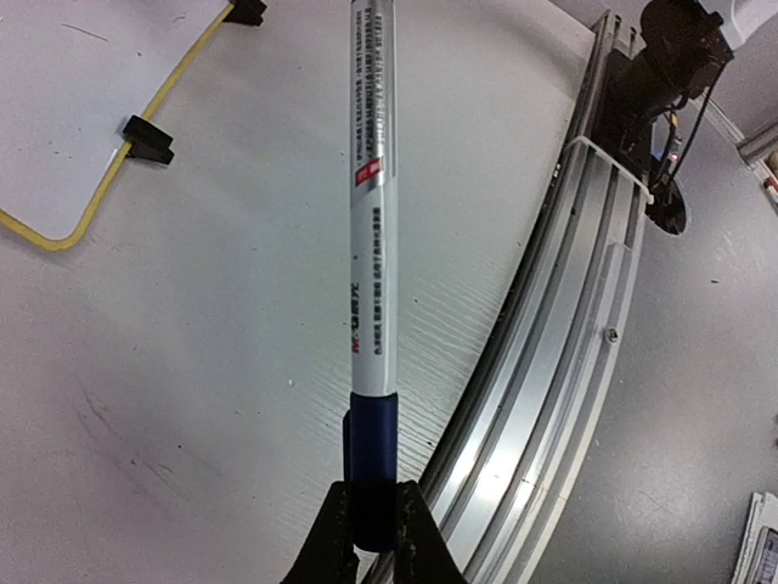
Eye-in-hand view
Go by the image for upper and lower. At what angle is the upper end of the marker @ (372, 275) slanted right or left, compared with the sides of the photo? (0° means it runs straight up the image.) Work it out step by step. Ends: upper (374, 0); lower (372, 550)
Result: 0°
